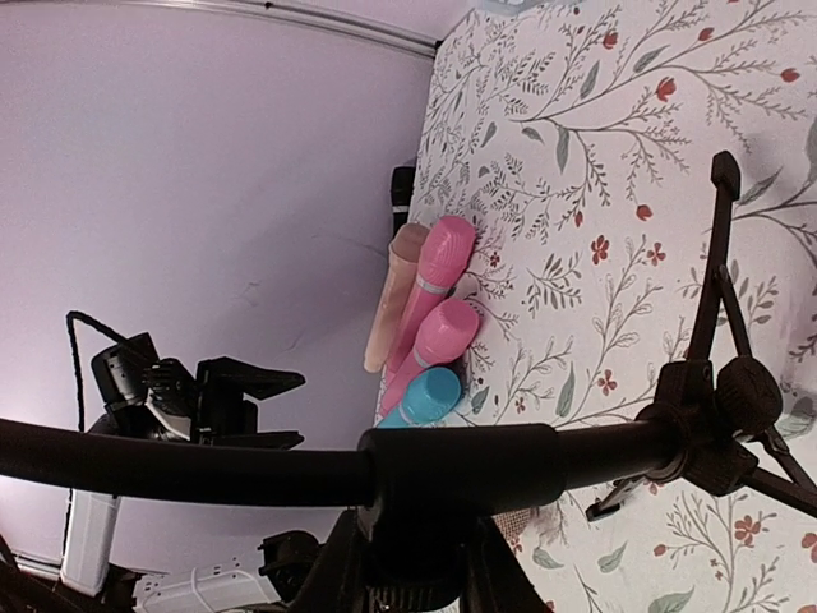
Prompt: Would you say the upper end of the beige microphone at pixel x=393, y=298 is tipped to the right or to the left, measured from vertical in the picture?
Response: To the right

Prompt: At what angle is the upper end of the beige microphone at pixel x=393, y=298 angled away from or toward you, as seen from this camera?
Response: 42° toward me

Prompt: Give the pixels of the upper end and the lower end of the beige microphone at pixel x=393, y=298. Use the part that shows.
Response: x=415, y=223 and x=372, y=373

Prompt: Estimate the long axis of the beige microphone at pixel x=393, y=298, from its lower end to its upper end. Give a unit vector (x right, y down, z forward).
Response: [0.23, -0.72, -0.65]

